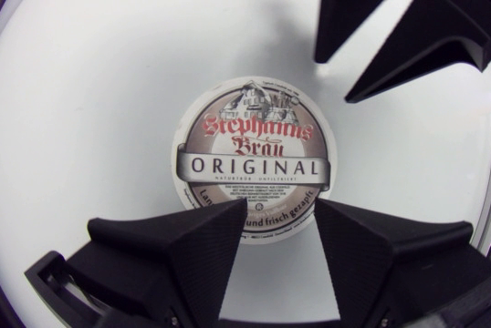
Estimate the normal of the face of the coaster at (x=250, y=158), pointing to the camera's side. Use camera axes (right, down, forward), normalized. [0.08, -0.01, -1.00]
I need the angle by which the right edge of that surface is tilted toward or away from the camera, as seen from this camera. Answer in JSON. {"direction": "away", "degrees": 6}
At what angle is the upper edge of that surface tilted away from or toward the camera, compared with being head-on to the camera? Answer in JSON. {"direction": "away", "degrees": 2}
